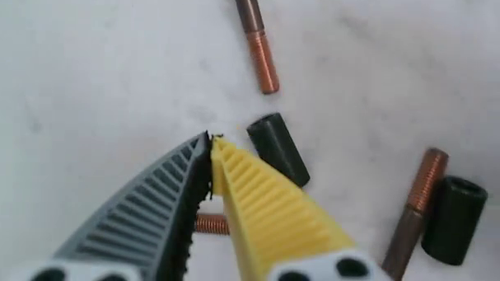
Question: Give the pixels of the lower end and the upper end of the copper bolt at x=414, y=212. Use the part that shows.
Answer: x=390, y=277 and x=438, y=149

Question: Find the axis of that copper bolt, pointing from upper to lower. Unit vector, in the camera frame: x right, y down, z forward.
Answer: x=-0.27, y=0.92, z=0.29

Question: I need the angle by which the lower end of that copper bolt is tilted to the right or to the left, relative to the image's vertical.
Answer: Left by 21°.

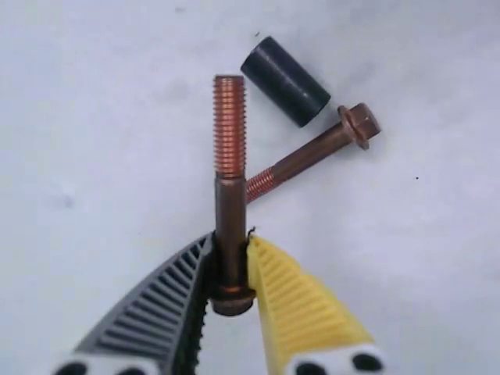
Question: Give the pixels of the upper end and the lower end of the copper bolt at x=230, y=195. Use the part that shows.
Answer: x=228, y=76 and x=232, y=315

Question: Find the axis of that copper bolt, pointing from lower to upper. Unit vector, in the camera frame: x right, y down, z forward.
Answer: x=0.00, y=-0.97, z=-0.26

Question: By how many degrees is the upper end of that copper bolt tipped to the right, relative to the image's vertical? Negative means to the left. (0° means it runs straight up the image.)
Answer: -1

